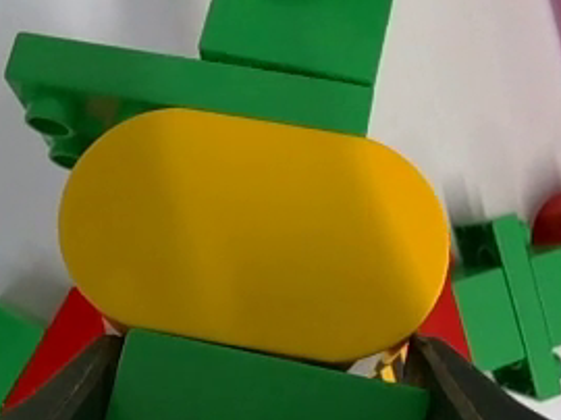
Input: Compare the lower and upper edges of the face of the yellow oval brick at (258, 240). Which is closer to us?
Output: The lower edge
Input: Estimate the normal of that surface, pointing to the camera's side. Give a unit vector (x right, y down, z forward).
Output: (0.02, -0.24, -0.97)
